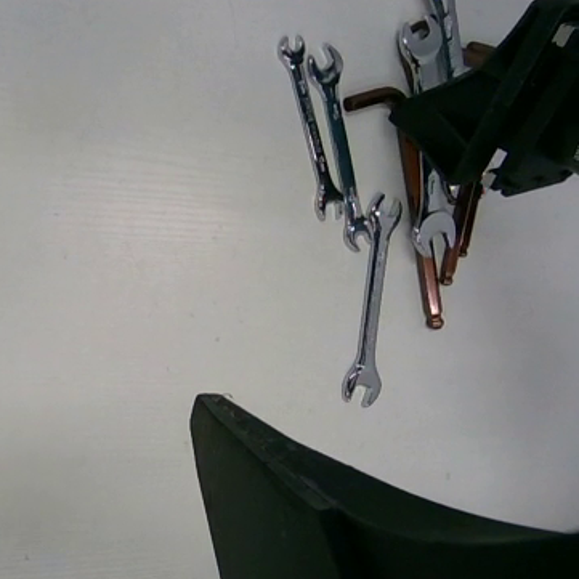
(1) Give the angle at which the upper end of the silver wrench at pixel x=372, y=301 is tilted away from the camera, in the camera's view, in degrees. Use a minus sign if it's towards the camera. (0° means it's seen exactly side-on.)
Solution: -5
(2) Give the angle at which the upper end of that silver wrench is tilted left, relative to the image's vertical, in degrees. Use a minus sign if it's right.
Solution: -7
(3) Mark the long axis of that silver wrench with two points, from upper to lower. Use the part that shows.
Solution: x=386, y=193 and x=359, y=406
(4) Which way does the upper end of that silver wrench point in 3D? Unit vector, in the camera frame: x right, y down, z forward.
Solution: [0.09, -0.99, -0.07]
